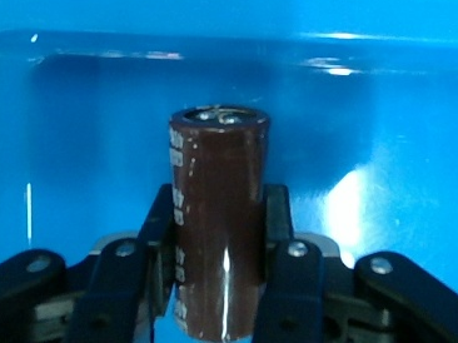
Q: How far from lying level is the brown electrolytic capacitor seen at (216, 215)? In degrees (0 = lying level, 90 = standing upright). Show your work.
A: Ends: lower (214, 341); upper (217, 105)
Axis, upper to lower (right, down, forward): x=-0.01, y=0.93, z=0.36
Up: x=-0.04, y=0.33, z=-0.94
Result: 2°
